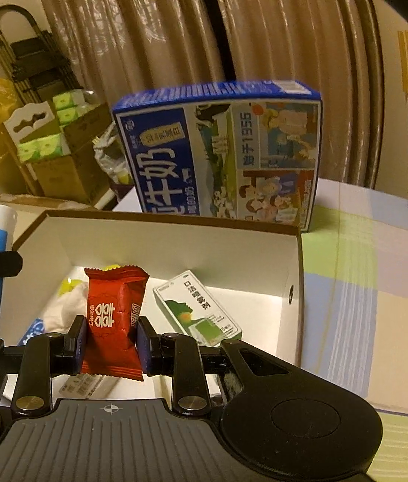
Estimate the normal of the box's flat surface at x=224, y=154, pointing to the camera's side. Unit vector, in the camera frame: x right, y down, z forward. [-0.02, 0.67, -0.74]
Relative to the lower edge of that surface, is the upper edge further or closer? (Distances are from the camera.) Closer
